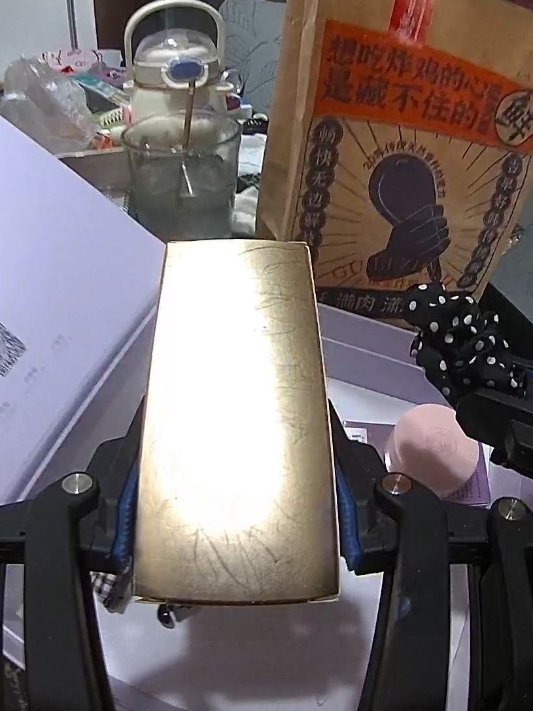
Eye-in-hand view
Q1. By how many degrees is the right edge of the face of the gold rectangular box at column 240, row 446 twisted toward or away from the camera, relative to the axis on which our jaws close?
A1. 0°.

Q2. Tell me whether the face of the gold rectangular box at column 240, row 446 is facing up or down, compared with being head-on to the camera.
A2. Up.

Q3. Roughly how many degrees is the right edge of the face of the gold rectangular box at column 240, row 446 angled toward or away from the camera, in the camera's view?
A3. Away by 2°.

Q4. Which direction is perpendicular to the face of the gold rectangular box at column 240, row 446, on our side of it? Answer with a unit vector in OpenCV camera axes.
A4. x=0.09, y=-0.45, z=-0.89

